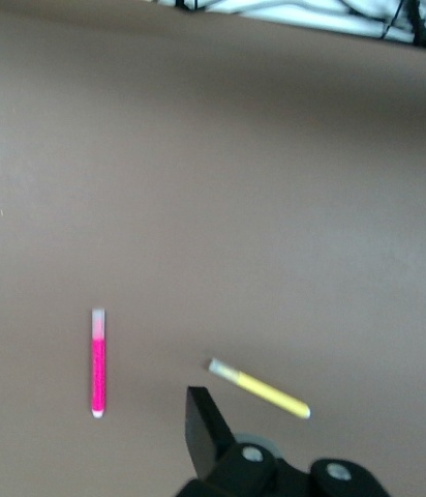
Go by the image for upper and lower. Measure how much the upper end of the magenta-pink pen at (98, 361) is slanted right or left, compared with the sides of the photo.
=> 0°.
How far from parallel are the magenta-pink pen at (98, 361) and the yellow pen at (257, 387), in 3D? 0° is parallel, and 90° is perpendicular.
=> 64°.
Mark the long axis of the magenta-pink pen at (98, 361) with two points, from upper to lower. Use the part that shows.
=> (98, 309) and (98, 417)
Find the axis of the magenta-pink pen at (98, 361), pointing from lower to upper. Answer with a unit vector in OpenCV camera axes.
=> (0.00, -1.00, 0.01)
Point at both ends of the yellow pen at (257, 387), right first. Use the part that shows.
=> (310, 414) and (209, 364)
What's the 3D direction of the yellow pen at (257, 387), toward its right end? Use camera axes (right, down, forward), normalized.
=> (0.88, 0.44, 0.18)
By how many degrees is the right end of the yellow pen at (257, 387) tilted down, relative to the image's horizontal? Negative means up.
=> 27
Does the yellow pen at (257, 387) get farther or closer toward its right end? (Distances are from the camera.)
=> Farther.
